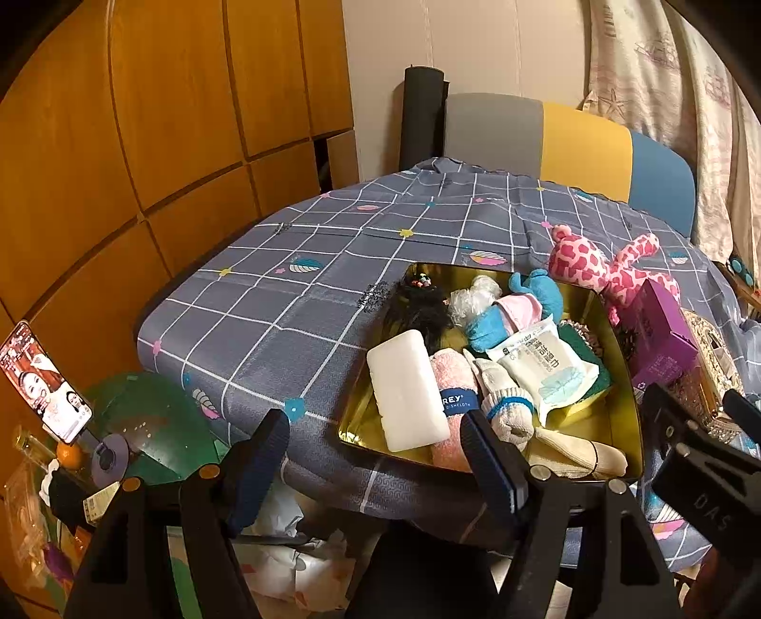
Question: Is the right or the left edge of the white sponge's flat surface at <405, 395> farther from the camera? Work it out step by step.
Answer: Normal (right, down, forward): [-0.58, -0.23, -0.78]
Result: Left

